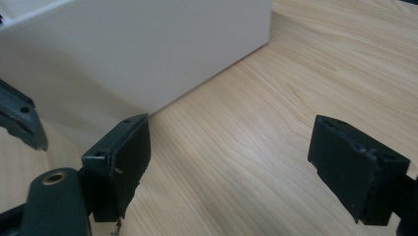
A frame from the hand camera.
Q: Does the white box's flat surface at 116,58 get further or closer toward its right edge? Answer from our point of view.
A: Further.
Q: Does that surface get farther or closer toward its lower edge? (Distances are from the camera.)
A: Farther.
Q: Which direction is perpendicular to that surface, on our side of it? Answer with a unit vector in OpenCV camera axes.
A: x=0.59, y=0.60, z=-0.55
